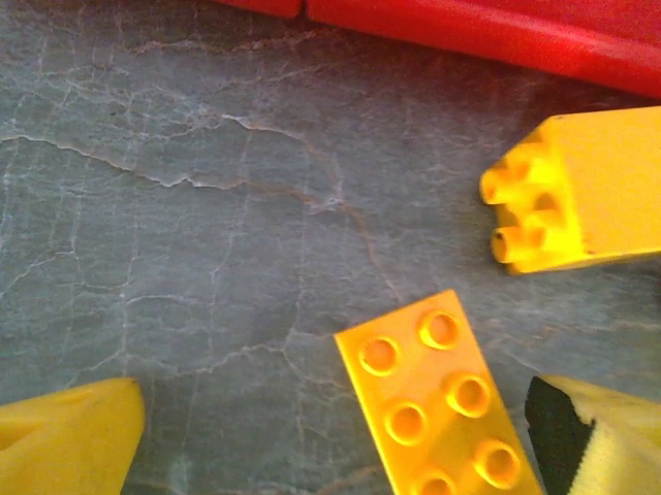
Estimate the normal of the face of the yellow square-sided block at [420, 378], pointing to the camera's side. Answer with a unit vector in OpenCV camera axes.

[0.10, -0.28, -0.96]

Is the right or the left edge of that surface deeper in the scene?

right

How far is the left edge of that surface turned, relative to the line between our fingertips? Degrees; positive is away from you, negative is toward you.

-7

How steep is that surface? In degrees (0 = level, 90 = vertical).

5 deg

